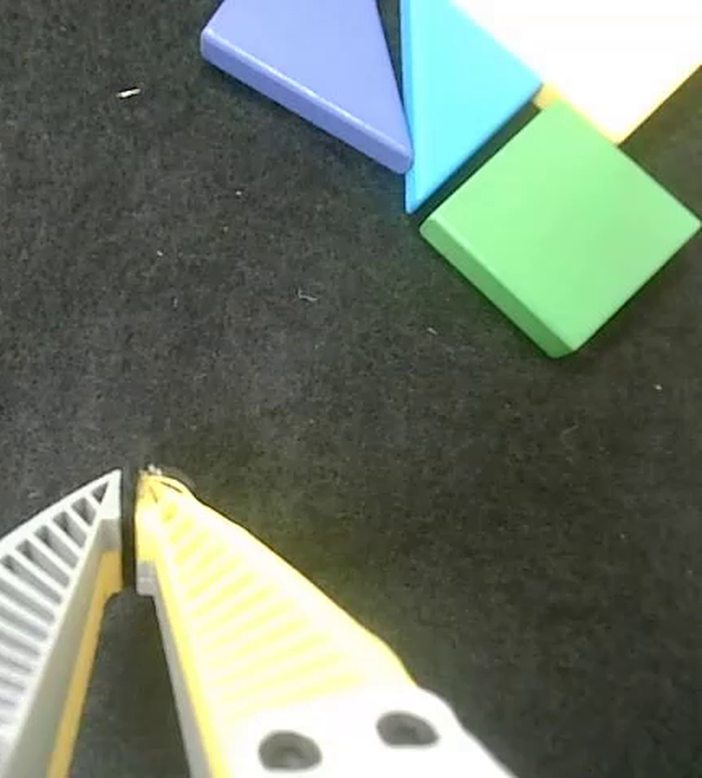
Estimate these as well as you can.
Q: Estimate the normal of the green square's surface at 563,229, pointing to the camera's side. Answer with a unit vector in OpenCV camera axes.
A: x=0.22, y=-0.09, z=-0.97
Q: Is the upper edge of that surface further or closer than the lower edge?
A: Further
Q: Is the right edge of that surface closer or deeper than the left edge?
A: Deeper
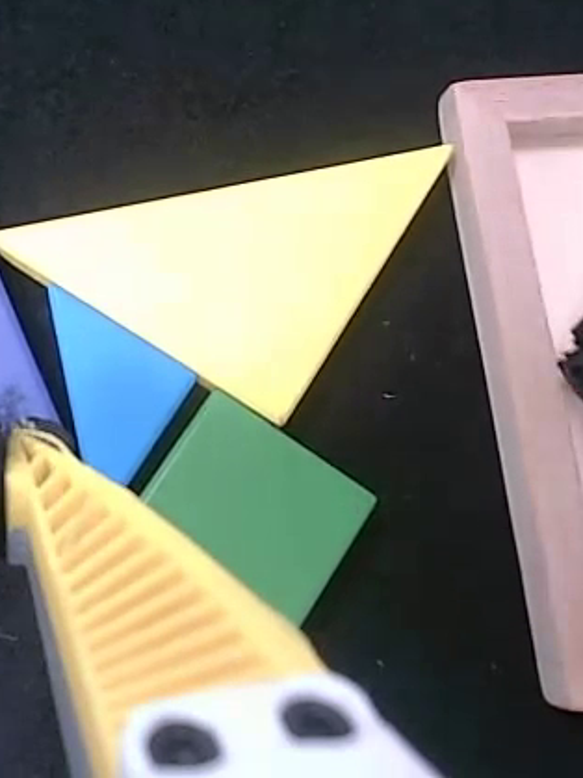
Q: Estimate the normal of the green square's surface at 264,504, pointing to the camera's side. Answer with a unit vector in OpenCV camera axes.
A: x=0.26, y=-0.15, z=-0.95
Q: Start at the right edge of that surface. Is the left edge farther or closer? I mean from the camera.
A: Closer
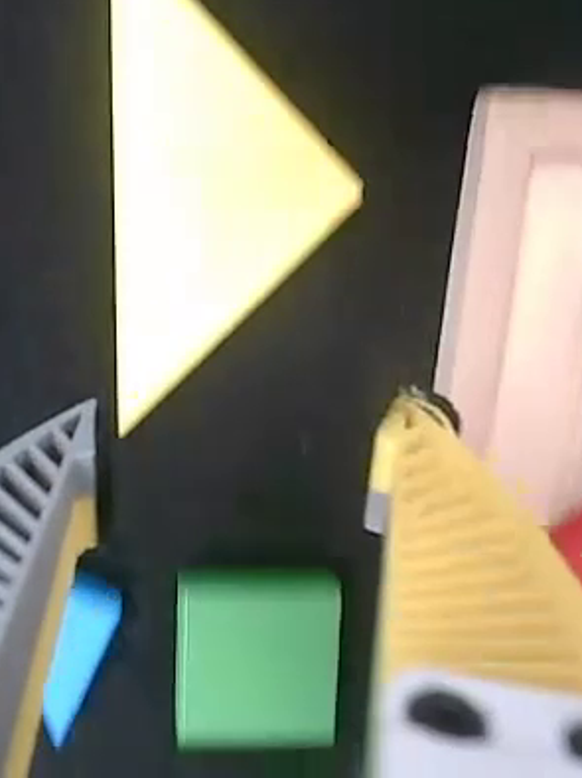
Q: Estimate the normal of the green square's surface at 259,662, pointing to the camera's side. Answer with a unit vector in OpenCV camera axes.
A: x=0.21, y=0.31, z=-0.93
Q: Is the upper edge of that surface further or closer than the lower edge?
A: Closer
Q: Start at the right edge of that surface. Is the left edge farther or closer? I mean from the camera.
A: Closer
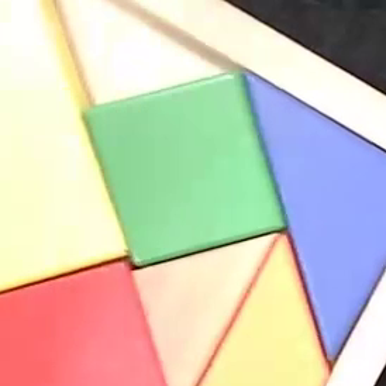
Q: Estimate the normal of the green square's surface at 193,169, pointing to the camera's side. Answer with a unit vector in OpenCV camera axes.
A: x=-0.32, y=-0.10, z=-0.94
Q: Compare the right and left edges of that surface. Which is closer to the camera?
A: The right edge
